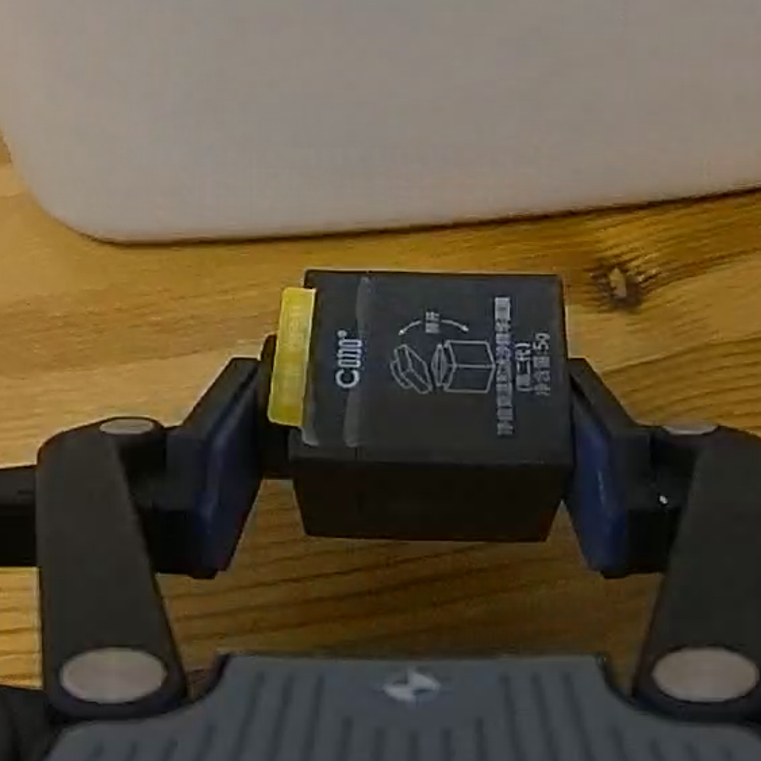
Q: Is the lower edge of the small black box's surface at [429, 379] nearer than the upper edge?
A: Yes
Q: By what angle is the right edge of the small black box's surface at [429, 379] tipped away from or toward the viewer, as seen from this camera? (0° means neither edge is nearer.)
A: 0 degrees
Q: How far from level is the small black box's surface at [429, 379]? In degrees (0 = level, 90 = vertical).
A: 2 degrees
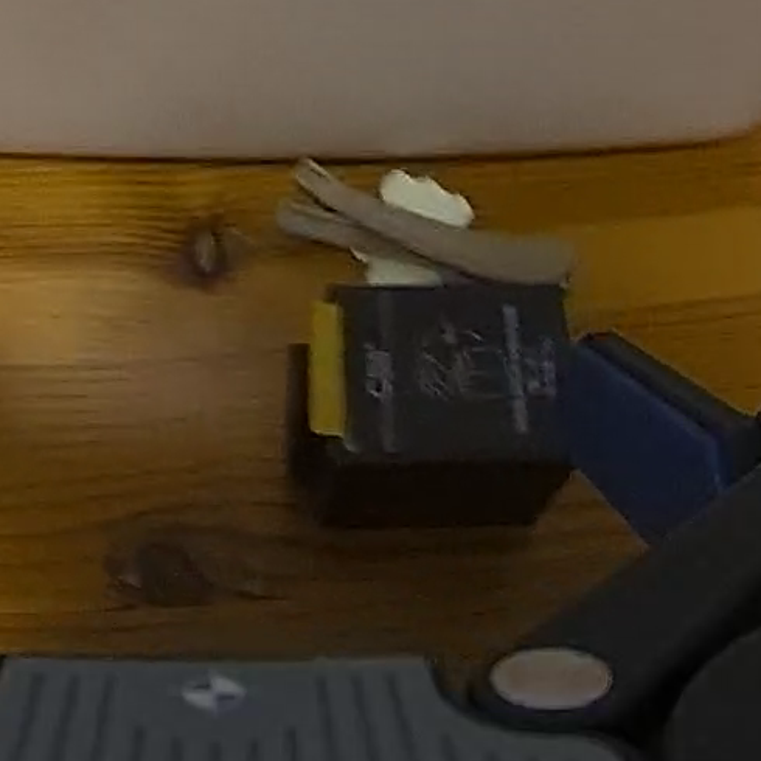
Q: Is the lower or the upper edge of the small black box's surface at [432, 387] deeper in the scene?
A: The upper edge
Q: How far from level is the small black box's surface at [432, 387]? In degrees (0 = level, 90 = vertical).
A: 6 degrees
